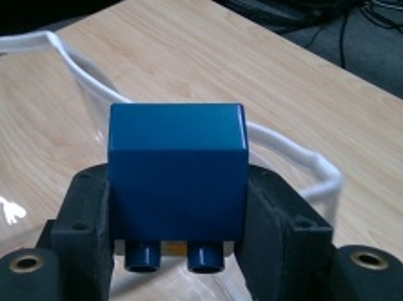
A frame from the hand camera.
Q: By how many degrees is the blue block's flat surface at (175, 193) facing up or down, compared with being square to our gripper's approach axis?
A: 6 deg up
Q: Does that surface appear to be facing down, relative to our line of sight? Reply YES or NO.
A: YES
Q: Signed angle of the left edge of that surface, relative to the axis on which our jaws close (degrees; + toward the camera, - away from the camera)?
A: -2
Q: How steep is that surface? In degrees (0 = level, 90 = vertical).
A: 50 deg
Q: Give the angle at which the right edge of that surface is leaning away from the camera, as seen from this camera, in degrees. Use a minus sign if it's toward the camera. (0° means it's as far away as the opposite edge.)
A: 3
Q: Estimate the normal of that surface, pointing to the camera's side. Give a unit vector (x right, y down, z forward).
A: (0.12, 0.16, -0.98)
